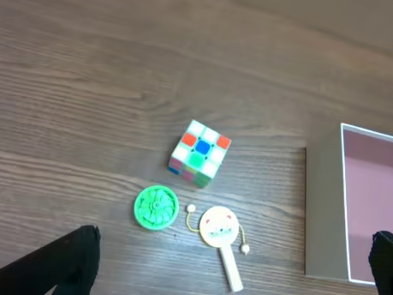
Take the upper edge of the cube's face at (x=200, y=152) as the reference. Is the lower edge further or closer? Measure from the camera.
Closer

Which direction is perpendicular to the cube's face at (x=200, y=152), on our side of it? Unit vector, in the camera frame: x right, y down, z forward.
[0.16, -0.34, -0.93]

